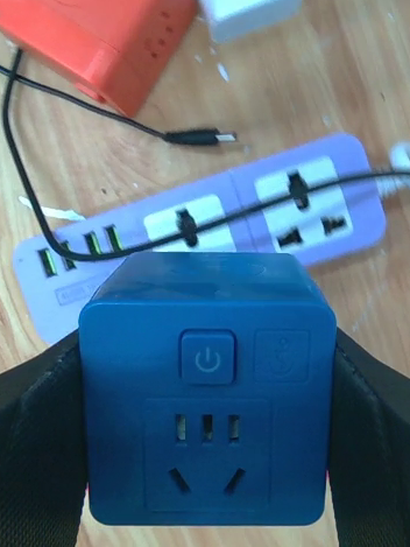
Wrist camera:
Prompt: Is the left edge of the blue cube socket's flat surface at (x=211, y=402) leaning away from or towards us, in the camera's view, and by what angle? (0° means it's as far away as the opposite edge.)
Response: away by 3°

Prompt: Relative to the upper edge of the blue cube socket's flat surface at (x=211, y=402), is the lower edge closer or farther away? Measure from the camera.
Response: farther away

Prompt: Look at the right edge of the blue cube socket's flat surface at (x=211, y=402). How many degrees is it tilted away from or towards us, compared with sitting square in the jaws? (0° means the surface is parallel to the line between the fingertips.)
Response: 0°

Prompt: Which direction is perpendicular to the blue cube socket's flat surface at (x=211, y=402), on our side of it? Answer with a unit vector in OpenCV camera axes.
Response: [-0.06, 0.19, -0.98]

